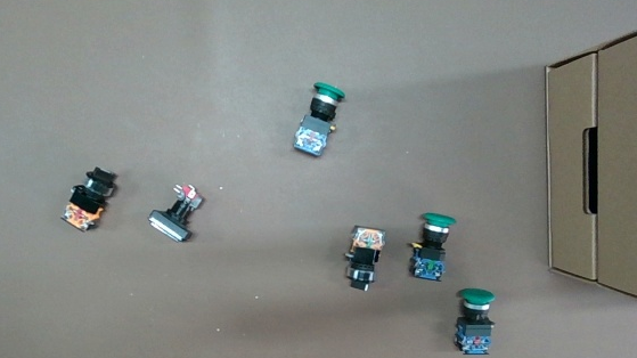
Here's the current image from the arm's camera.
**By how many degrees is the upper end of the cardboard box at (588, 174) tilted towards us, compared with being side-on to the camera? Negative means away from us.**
4

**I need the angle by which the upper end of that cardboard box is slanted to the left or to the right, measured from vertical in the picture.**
0°

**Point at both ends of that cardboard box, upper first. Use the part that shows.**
(589, 44) and (588, 294)

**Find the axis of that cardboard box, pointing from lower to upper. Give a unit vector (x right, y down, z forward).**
x=-0.11, y=-0.99, z=-0.01

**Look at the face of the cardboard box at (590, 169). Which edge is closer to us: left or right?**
The right edge

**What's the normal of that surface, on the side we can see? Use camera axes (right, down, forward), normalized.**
x=-0.99, y=0.11, z=-0.07

